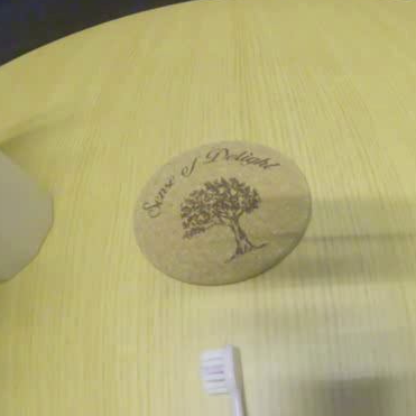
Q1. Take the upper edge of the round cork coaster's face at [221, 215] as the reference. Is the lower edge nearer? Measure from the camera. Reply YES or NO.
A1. YES

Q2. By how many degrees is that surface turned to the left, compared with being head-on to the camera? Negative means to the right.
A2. 14

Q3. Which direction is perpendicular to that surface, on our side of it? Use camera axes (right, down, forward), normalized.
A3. [-0.23, -0.57, -0.79]

